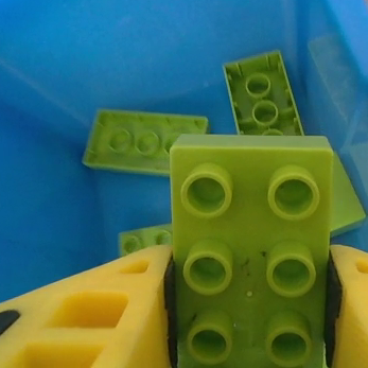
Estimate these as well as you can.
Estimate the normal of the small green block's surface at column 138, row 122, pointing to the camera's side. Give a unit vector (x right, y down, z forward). [-0.28, -0.17, -0.94]
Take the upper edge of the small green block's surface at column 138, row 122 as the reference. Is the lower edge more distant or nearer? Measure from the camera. Nearer
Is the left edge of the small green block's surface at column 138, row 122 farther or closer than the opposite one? Farther
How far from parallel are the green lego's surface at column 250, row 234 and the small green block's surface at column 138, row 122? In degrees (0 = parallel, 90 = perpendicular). 27°
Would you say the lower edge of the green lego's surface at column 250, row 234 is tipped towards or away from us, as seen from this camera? Away from us
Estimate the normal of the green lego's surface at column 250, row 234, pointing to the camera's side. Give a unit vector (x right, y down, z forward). [-0.17, 0.28, -0.94]
